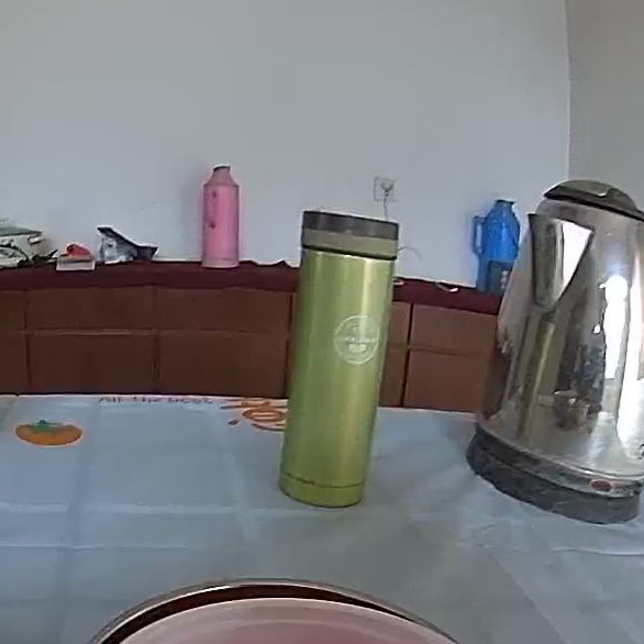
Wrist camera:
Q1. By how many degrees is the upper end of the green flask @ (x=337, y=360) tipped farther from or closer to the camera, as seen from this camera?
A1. Closer by 10°

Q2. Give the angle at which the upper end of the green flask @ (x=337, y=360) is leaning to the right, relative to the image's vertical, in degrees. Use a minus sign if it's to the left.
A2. 7

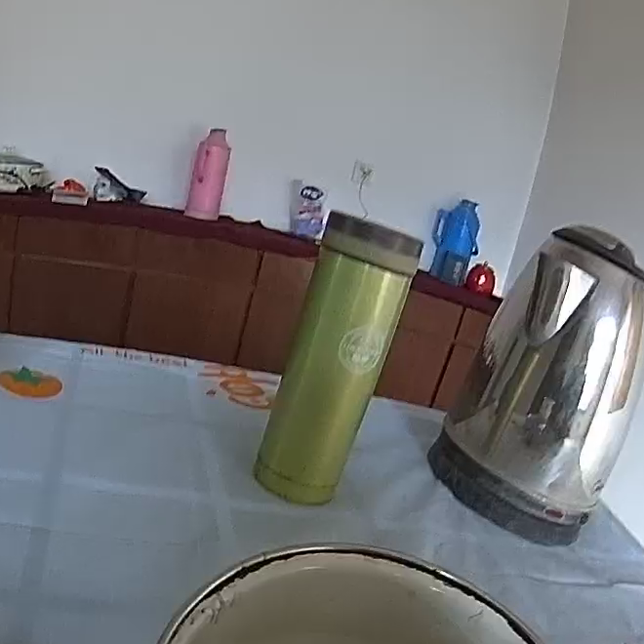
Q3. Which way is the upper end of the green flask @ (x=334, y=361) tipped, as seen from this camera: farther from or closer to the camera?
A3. Closer

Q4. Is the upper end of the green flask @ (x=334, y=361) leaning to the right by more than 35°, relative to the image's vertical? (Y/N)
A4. N

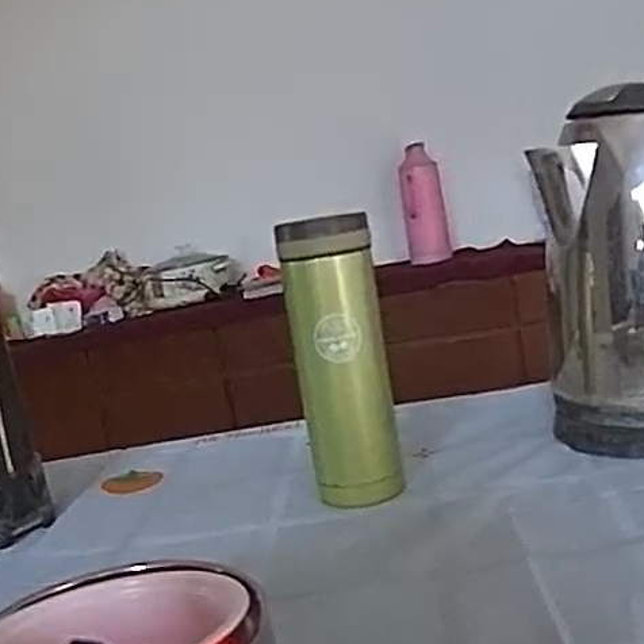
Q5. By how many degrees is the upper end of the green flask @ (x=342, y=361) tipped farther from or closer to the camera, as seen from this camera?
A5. Closer by 10°

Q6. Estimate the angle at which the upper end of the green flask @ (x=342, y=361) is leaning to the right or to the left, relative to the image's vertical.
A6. Left by 9°

